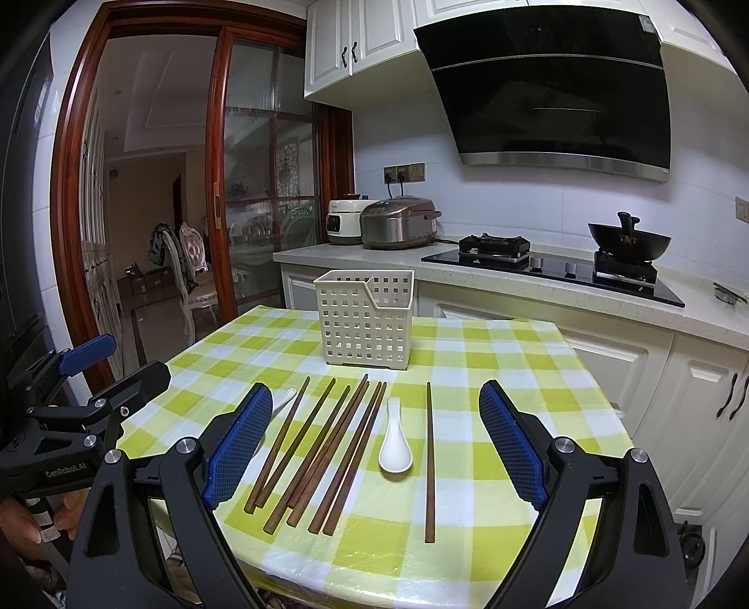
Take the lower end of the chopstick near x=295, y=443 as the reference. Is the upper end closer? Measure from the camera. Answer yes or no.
No.
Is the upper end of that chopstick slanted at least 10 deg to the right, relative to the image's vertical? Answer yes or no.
Yes.
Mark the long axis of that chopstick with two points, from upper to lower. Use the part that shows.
x=335, y=378 and x=257, y=506
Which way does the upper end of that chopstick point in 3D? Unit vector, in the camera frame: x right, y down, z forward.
x=0.21, y=-0.32, z=0.92
